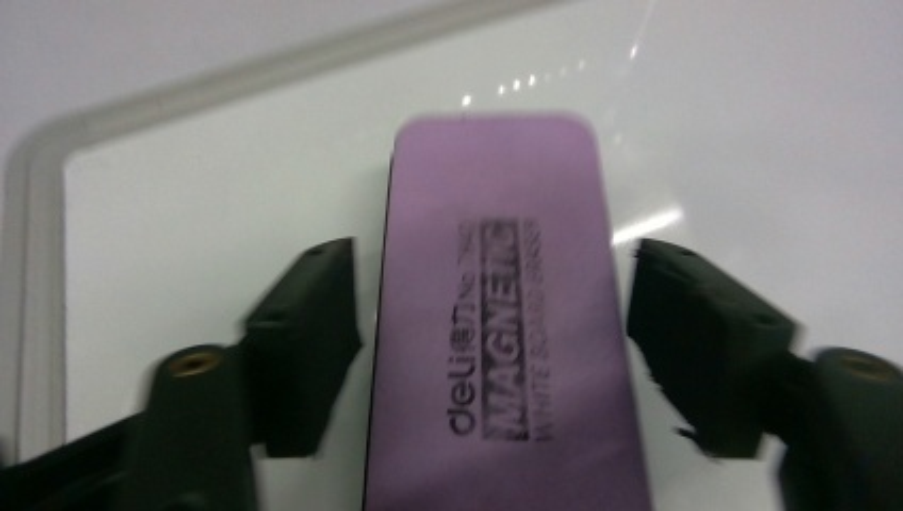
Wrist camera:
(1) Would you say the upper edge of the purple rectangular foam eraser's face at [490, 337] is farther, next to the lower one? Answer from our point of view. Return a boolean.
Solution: true
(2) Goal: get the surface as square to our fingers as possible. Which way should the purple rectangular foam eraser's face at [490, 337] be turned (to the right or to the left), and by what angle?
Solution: 0 degrees
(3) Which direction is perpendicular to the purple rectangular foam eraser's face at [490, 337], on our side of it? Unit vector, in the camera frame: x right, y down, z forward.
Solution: (0.00, -0.42, -0.91)
